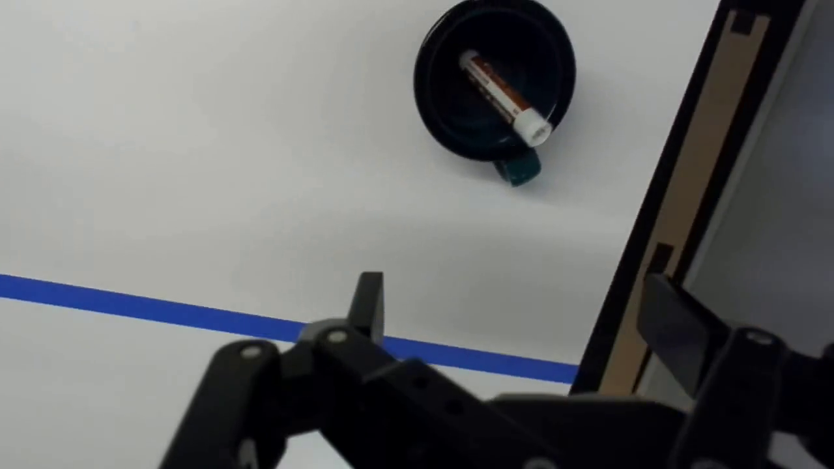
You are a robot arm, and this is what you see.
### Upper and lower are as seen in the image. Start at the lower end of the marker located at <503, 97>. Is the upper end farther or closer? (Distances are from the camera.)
Farther.

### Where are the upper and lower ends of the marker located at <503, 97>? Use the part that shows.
<462, 53> and <544, 141>

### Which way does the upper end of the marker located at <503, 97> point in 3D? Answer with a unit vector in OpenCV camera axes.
(-0.46, -0.73, 0.50)

